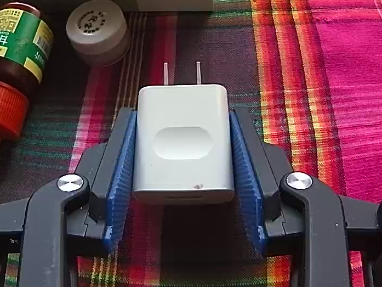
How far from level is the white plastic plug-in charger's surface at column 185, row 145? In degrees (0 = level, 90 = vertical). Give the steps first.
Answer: Normal (right, down, forward): [-0.02, -0.34, -0.94]
Up: [-0.06, -0.35, -0.93]
Result: 3°.
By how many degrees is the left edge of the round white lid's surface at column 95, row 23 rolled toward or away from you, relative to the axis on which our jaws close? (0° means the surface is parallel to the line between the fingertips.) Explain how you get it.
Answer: Normal (right, down, forward): [-0.05, -0.32, -0.95]
Line between the fingertips: [1.00, 0.00, 0.04]
Result: 5° away.
